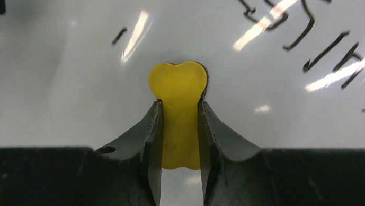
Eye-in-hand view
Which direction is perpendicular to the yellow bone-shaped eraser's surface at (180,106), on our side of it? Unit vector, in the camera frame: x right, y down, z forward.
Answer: (-0.09, 0.19, -0.98)
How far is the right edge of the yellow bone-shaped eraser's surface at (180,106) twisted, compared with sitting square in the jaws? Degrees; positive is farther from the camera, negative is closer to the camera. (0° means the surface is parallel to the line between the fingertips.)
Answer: -5
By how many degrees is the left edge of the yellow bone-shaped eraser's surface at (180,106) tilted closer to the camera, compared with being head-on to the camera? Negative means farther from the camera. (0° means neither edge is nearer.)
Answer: -6
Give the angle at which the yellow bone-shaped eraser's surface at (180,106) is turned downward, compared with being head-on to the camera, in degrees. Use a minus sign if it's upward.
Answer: 12
